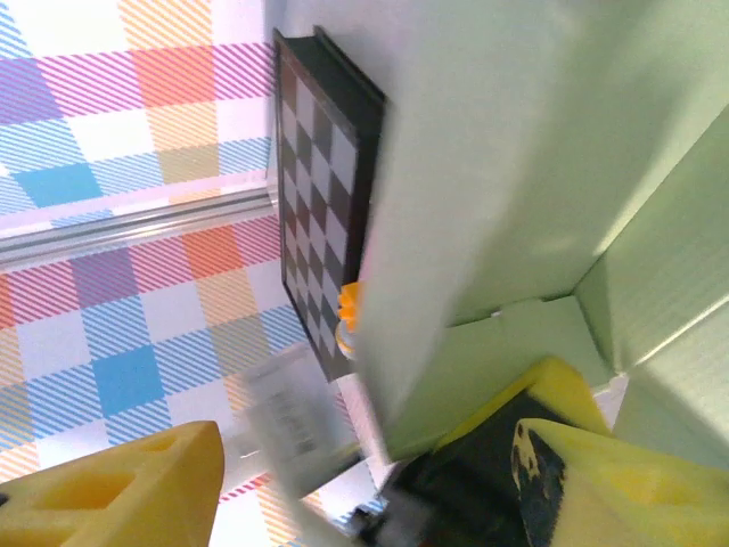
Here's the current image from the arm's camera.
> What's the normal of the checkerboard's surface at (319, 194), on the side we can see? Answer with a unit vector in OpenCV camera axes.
(-0.89, 0.26, -0.37)
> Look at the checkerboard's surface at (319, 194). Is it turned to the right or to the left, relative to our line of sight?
Left.
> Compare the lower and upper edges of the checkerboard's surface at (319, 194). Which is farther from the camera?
Lower.
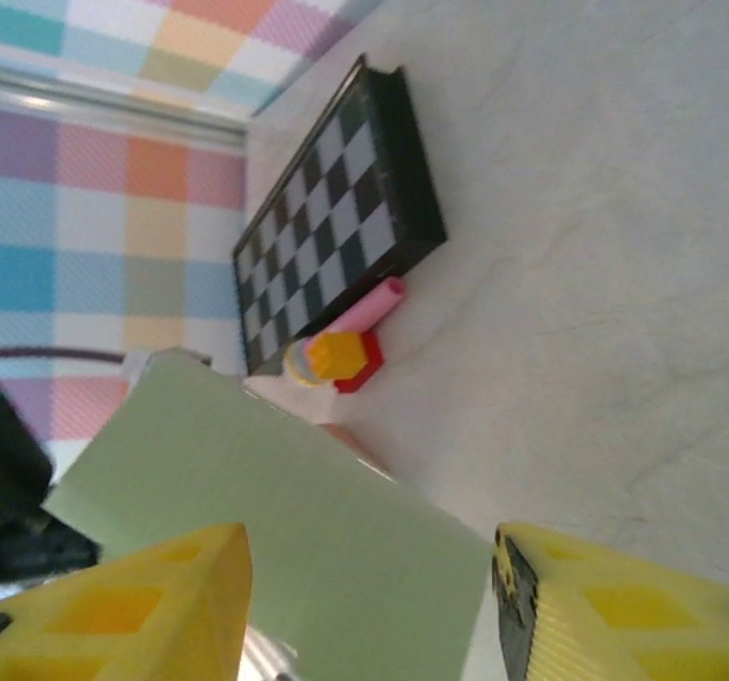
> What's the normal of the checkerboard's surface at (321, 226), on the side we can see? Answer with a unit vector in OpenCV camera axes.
(-0.84, -0.01, -0.54)
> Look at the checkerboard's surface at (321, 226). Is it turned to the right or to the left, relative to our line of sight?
Left.
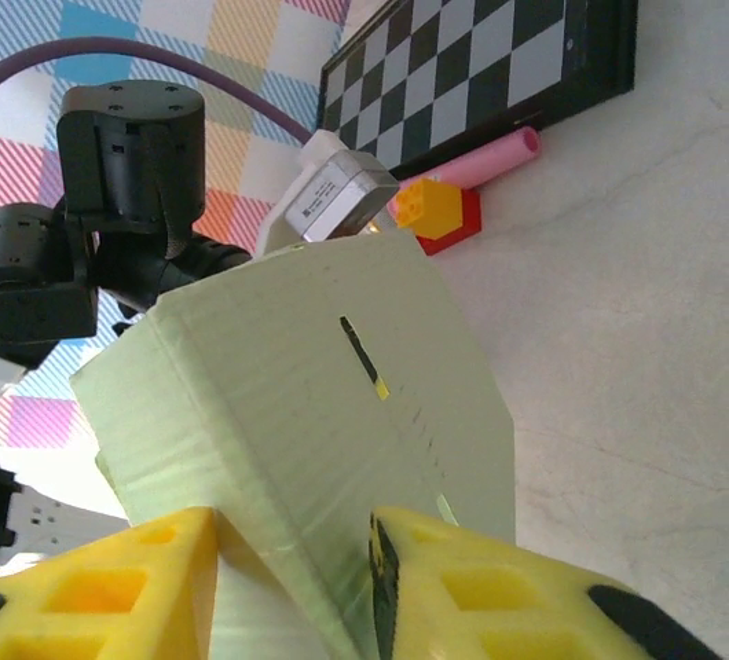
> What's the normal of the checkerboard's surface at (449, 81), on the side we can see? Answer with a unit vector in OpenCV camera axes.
(-0.84, -0.13, -0.53)
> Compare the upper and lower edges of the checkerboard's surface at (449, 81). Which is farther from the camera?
Upper.
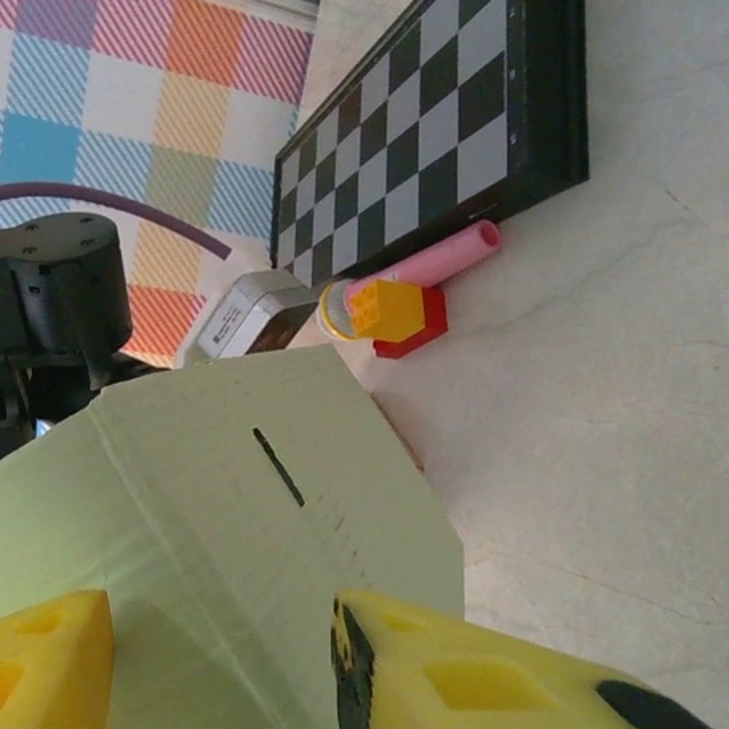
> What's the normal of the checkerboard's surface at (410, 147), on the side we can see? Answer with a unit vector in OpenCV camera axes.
(-0.85, -0.12, -0.51)
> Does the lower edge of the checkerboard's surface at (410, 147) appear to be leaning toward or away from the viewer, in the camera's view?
Toward.
